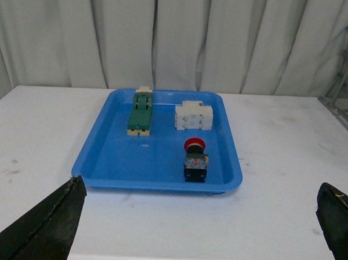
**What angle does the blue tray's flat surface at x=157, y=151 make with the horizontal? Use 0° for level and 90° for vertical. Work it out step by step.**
Normal (right, down, forward): x=0.04, y=-0.83, z=-0.55
Up: x=0.03, y=-0.83, z=-0.55
Result: 0°.

